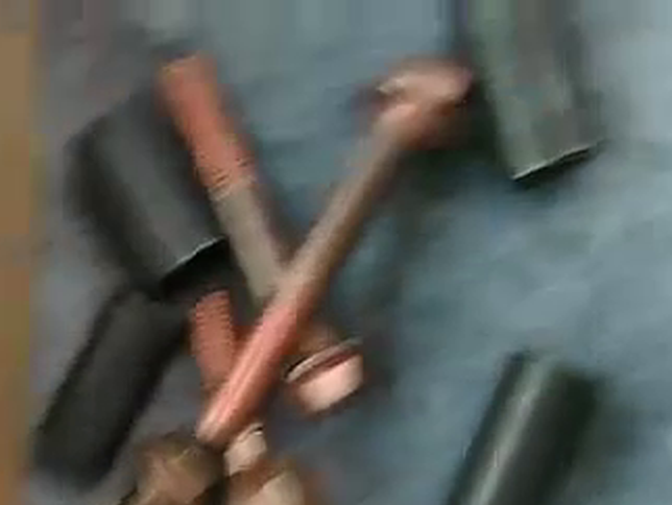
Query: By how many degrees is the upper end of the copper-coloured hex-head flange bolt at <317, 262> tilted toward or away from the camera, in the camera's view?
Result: 0°
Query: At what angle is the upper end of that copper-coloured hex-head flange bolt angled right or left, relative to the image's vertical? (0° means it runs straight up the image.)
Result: right by 31°
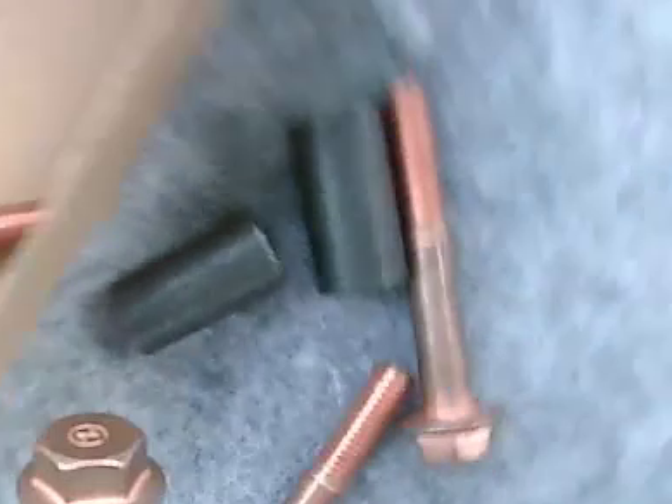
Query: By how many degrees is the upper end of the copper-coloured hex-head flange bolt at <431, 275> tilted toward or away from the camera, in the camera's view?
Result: toward by 5°
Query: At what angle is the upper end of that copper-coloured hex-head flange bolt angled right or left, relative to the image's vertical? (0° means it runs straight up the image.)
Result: left by 7°
